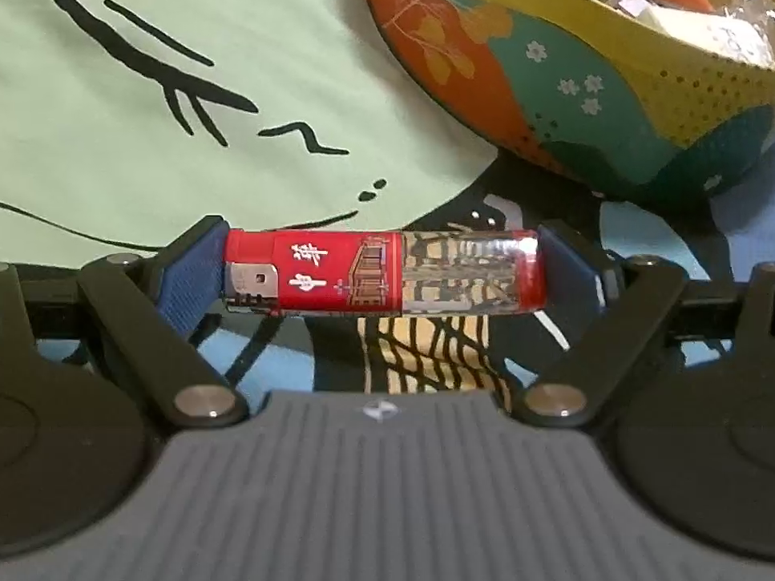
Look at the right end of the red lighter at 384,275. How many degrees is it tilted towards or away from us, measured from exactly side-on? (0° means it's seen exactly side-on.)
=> 0 degrees
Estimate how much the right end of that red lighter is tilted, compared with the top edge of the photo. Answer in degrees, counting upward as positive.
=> -1
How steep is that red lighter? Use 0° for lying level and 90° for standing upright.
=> 14 degrees
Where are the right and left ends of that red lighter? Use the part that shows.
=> 544,272 and 224,268
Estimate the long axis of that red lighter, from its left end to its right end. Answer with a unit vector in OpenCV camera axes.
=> (1.00, 0.01, 0.00)
